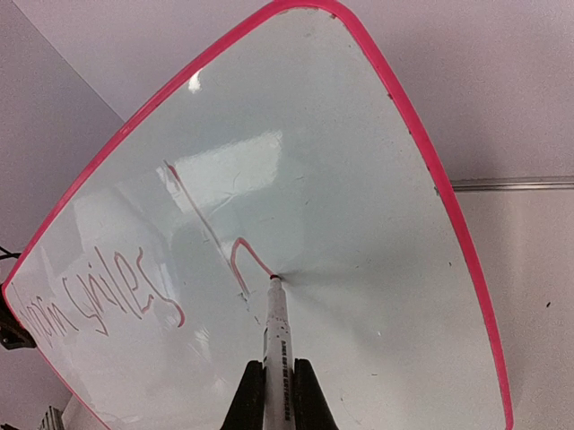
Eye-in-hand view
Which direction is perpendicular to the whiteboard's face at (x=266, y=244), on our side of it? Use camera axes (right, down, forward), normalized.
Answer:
x=-0.23, y=0.33, z=-0.92
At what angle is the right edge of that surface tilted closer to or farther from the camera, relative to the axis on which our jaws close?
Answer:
Closer to the camera by 15 degrees.
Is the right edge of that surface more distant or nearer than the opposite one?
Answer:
Nearer.
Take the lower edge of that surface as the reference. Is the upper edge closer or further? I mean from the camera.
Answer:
Closer.
